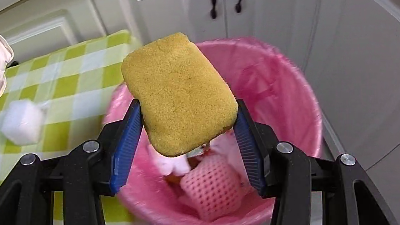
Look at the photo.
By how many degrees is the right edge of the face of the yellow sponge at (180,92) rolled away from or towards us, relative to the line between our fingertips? 6 degrees towards us
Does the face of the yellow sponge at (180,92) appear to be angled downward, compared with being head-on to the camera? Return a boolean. false
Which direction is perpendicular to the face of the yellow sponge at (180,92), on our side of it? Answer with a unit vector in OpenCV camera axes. x=-0.05, y=-0.32, z=-0.95
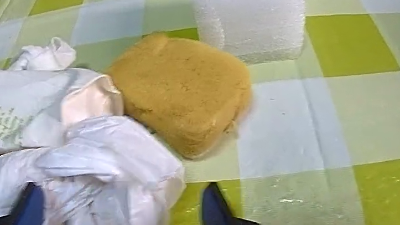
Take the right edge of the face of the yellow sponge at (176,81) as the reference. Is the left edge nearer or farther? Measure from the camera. farther
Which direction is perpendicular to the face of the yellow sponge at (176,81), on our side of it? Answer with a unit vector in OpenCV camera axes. x=-0.10, y=-0.58, z=-0.81
